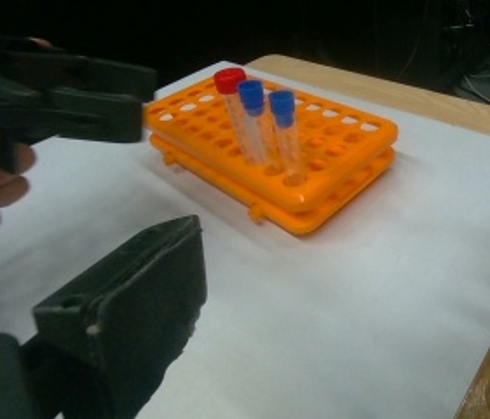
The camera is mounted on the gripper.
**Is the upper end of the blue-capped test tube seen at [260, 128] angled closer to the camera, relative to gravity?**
Yes

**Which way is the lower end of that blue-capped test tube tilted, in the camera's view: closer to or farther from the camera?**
Farther from the camera

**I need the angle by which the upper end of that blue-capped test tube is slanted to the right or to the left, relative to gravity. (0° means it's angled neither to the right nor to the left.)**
0°

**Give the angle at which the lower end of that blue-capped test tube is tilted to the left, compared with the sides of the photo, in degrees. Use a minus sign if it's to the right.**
-15

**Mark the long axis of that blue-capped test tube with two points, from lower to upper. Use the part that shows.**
[272, 174] and [247, 80]

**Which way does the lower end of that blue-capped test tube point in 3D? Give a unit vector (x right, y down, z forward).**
(0.22, 0.55, 0.80)

